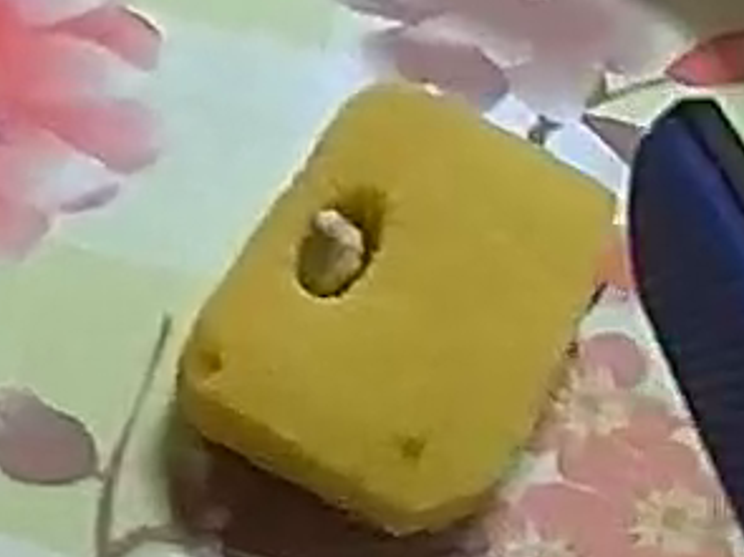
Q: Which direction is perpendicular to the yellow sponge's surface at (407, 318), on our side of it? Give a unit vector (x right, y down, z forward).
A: x=0.16, y=-0.39, z=-0.91
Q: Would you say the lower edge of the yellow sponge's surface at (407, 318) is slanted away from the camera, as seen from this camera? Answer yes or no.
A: no
